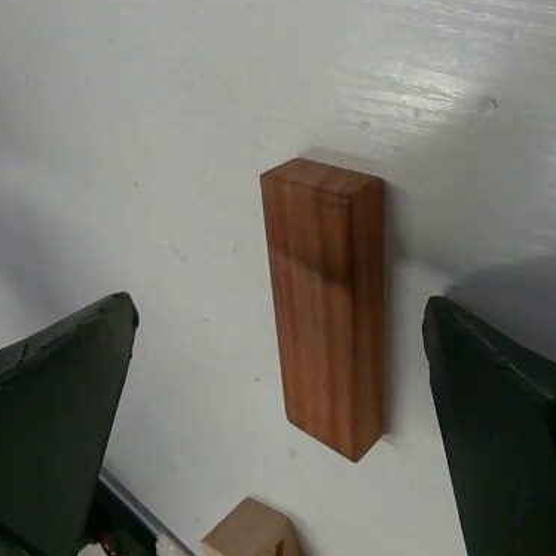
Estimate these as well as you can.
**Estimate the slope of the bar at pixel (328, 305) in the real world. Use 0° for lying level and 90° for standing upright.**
1 degree.

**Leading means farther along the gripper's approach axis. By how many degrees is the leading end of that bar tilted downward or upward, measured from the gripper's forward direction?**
Up by 67 degrees.

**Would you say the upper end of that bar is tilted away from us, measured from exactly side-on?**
No.

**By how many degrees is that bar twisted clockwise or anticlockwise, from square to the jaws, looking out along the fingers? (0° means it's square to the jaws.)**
Anticlockwise by 5 degrees.

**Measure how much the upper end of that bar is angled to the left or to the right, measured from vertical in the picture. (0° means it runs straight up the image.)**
Left by 4 degrees.

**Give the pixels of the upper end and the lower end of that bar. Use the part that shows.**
(318, 156) and (338, 462)

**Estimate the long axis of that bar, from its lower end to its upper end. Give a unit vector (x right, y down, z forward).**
[-0.10, -0.85, -0.52]

